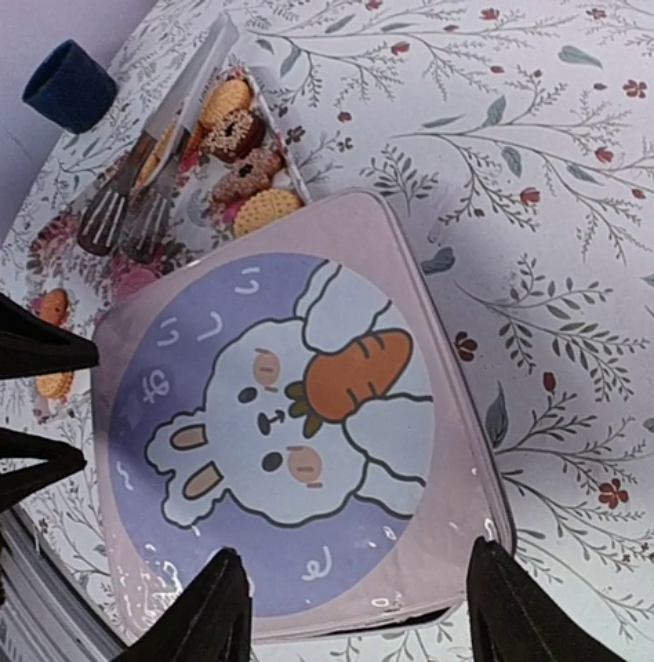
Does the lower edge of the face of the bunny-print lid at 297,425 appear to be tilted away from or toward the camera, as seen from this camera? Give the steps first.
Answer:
Normal (right, down, forward): (-0.38, -0.33, -0.87)
Result: Toward.
